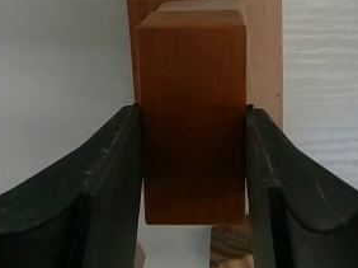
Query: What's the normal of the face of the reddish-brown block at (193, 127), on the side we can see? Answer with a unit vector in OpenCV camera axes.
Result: (-0.11, 0.35, -0.93)
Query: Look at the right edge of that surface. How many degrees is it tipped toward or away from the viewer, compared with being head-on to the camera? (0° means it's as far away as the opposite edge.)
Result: Toward by 5°.
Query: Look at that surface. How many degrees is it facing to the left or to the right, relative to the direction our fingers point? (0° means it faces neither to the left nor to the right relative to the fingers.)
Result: Left by 3°.
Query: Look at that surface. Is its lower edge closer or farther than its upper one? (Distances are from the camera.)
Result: Farther.
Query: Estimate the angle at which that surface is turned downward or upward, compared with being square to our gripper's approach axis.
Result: Up by 38°.
